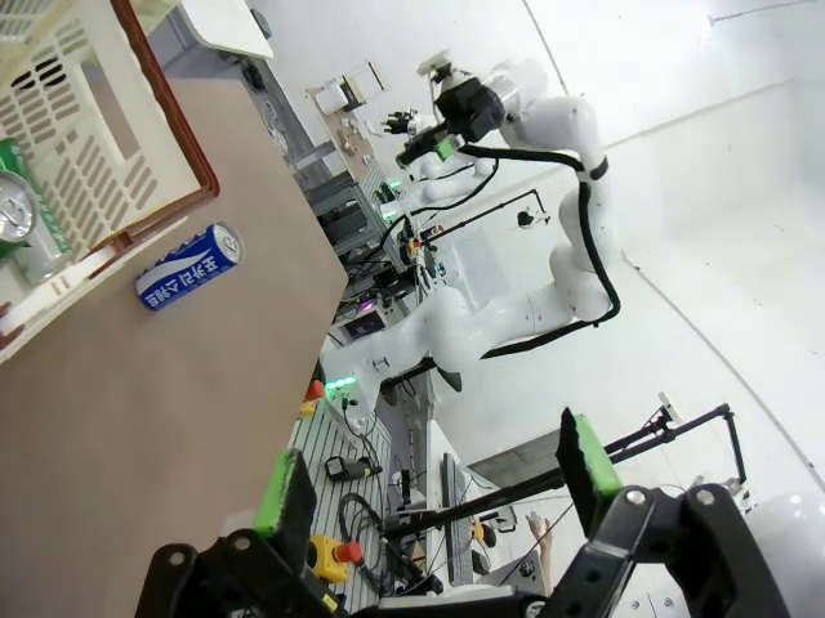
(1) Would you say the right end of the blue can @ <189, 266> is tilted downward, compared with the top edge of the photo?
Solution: Nope
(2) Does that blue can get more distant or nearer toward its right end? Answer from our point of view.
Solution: Nearer
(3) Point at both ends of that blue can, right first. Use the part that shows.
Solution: <238, 235> and <140, 299>
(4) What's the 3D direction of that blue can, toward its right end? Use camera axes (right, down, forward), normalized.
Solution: (0.89, -0.42, -0.17)
